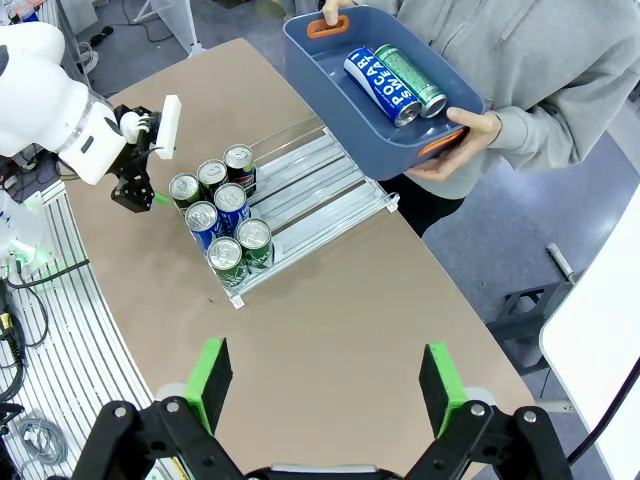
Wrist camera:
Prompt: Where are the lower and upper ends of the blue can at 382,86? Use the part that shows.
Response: 413,119 and 349,54

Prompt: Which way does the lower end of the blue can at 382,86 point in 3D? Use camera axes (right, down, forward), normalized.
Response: [0.56, 0.80, -0.23]

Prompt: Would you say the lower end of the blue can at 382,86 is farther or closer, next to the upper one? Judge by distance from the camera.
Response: closer

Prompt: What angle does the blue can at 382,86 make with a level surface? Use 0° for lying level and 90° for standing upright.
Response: 2°

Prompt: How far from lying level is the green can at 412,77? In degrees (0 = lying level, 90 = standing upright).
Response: 4°

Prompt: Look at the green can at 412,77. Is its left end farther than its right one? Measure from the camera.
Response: yes

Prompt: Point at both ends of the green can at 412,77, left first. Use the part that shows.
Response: 380,46 and 443,109

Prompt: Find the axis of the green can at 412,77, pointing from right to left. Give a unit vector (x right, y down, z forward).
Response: [-0.59, -0.79, 0.18]

